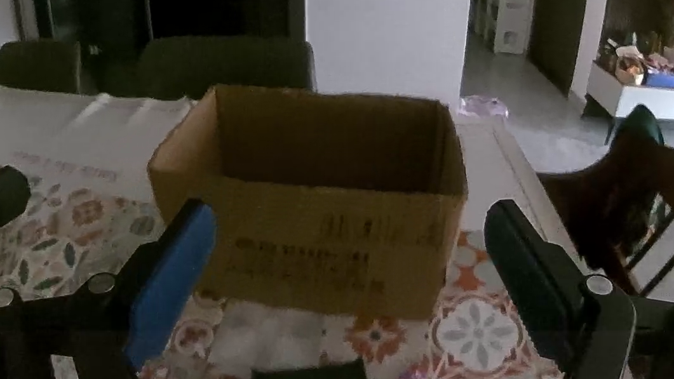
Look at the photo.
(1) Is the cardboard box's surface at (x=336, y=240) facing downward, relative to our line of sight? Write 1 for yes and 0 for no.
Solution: 1
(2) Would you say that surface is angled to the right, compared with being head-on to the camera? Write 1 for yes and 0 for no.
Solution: 0
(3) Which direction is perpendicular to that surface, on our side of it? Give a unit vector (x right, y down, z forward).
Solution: x=-0.14, y=0.64, z=-0.76
